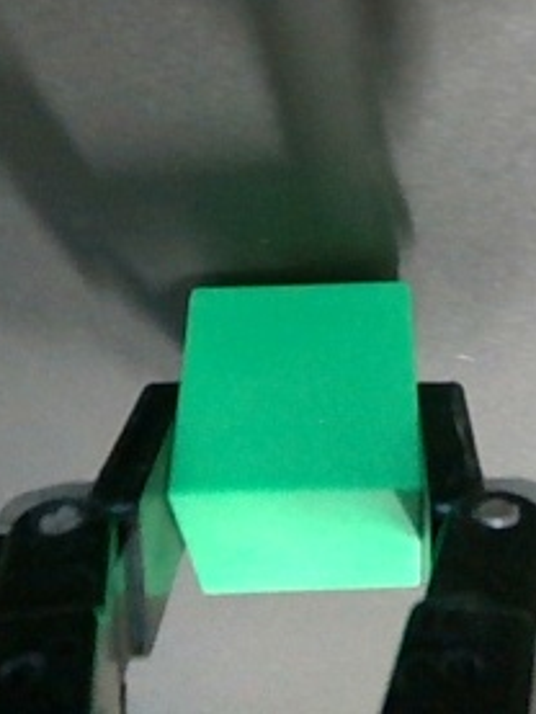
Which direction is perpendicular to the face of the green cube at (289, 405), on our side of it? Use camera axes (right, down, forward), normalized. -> [-0.09, -0.52, -0.85]
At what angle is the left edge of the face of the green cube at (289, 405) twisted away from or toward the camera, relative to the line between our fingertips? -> 0 deg
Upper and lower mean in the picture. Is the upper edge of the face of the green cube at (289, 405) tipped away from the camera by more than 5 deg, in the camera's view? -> yes
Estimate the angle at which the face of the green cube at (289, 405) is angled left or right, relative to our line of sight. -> left by 5 deg
